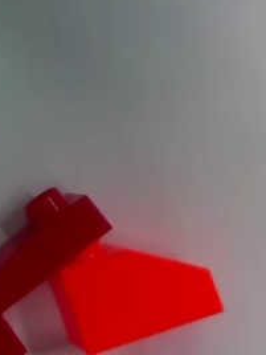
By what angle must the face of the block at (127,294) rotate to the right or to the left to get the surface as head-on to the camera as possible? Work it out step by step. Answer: Normal (right, down, forward): (0.50, -0.17, -0.85)
Result: turn it 29° to the left
